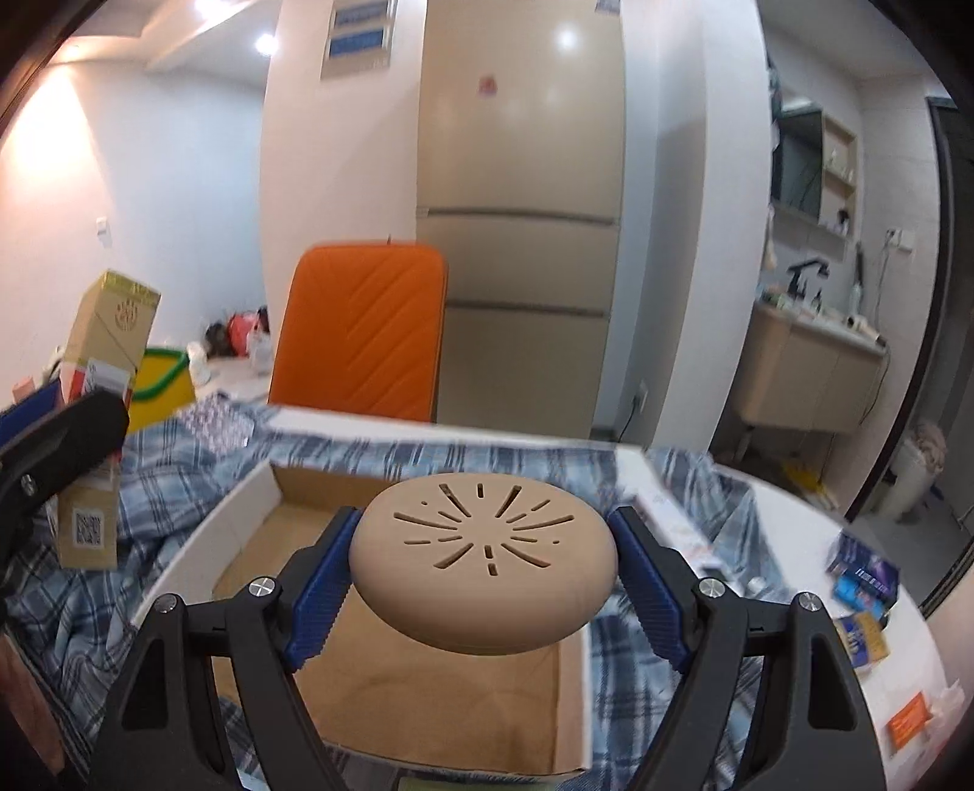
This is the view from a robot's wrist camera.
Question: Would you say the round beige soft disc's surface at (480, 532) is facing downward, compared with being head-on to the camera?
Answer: No.

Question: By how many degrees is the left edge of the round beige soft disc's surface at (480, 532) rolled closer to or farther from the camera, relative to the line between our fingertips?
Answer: Closer to the camera by 2°.

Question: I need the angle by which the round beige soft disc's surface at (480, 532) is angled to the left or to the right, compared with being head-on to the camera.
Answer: To the right by 2°.

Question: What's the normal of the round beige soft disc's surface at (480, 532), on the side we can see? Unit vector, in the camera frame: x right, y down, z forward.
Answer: (0.03, -0.95, -0.31)

